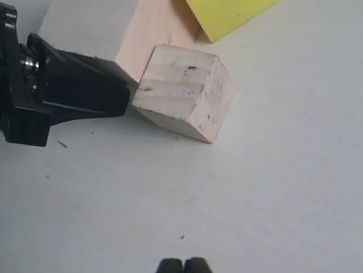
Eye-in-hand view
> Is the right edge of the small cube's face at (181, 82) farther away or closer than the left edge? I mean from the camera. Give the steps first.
Normal (right, down, forward): (-0.29, -0.32, -0.90)
Result: Closer.
